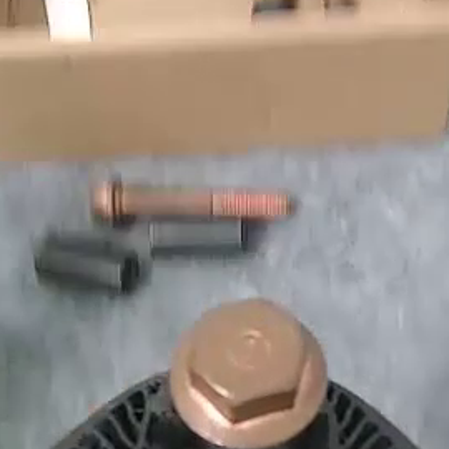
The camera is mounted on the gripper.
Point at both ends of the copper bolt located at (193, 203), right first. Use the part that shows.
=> (290, 208) and (92, 199)
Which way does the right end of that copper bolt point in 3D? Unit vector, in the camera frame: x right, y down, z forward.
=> [0.99, 0.04, -0.10]
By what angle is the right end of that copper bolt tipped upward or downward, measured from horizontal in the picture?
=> 2 degrees down
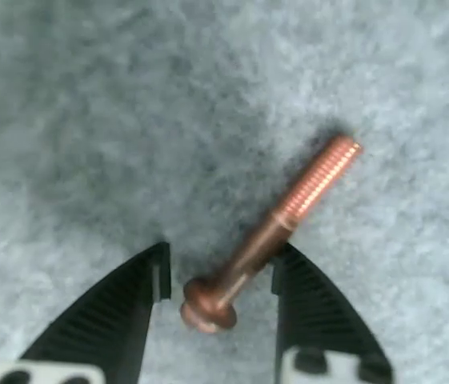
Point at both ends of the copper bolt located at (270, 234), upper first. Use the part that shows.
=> (353, 138) and (190, 327)
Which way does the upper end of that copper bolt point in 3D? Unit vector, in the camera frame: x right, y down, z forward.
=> [0.58, -0.77, -0.29]
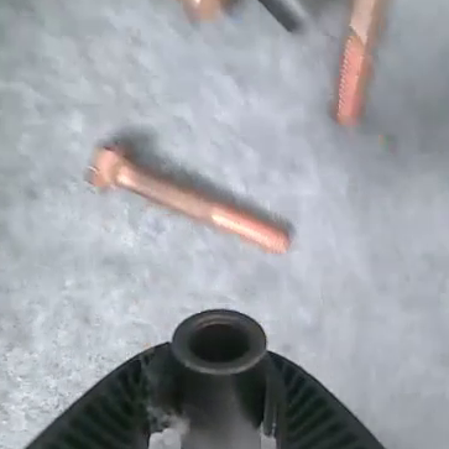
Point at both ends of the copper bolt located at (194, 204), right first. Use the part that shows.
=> (289, 244) and (92, 162)
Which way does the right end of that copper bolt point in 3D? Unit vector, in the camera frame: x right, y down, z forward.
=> [0.91, 0.37, 0.18]
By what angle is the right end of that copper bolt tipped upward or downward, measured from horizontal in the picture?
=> 23 degrees down
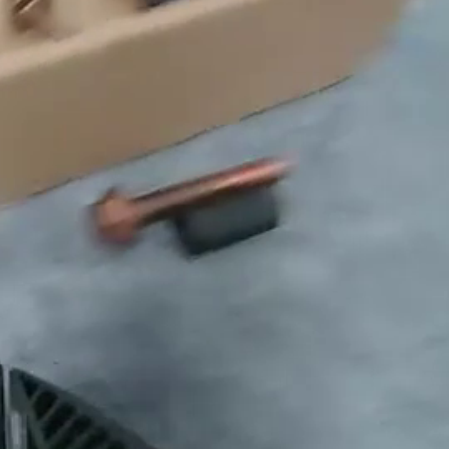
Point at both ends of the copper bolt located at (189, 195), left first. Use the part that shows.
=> (94, 225) and (289, 163)
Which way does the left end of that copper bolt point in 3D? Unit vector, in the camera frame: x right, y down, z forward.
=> [-0.79, 0.27, -0.55]
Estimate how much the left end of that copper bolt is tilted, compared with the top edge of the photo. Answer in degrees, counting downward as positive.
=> 18
